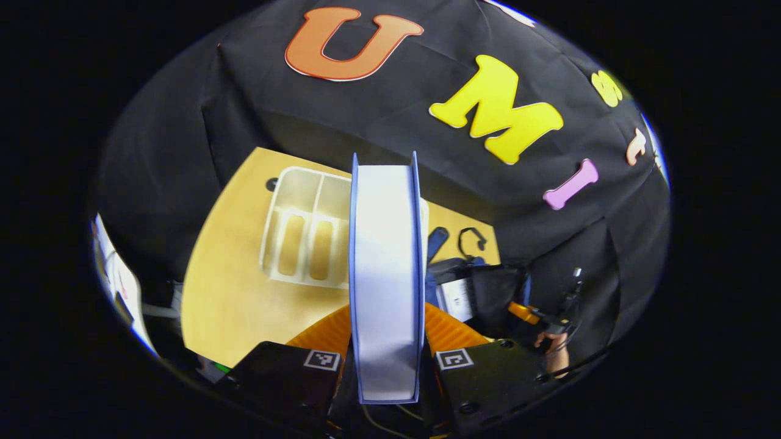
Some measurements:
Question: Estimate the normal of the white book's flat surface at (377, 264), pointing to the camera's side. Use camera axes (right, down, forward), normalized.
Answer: [0.05, -0.28, -0.96]

